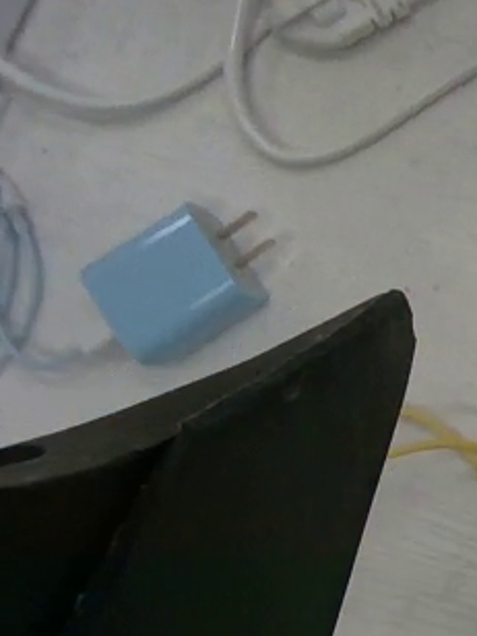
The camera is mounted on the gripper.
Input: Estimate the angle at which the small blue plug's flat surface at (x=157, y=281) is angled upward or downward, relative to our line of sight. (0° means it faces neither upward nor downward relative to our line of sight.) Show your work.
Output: Normal (right, down, forward): [-0.38, -0.10, -0.92]
Result: 9 deg upward
